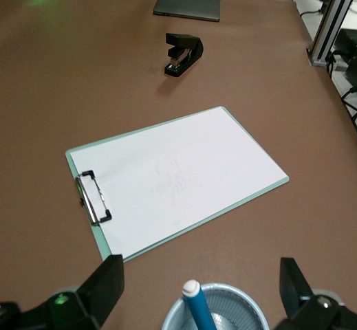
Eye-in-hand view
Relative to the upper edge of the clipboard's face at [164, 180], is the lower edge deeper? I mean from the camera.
Nope
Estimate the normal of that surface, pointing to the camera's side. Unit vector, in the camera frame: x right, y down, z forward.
(0.01, -0.65, -0.76)
